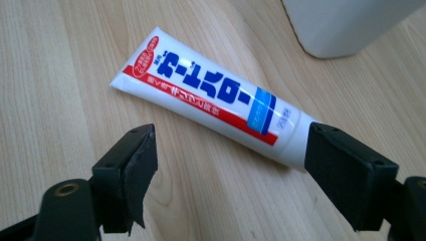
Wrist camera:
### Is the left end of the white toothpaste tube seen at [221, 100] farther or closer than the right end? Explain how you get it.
Ends: left [128, 48]; right [313, 153]
Axis, right to left (right, down, forward): [-0.85, -0.50, 0.16]
Result: Farther.

